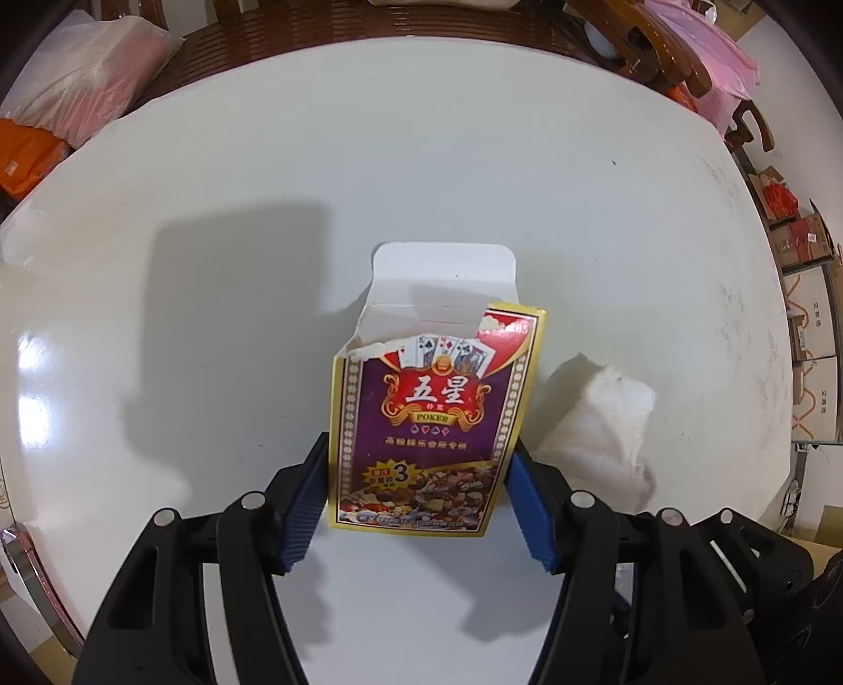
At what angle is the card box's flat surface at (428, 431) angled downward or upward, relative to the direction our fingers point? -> Up by 2 degrees
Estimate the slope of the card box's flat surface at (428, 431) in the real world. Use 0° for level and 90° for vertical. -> 19 degrees
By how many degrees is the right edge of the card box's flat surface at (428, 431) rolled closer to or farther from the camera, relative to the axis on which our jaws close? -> Farther by 4 degrees
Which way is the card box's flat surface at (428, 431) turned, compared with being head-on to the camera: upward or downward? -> Down
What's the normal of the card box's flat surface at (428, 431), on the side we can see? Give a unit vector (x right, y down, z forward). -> (0.09, 0.19, -0.98)
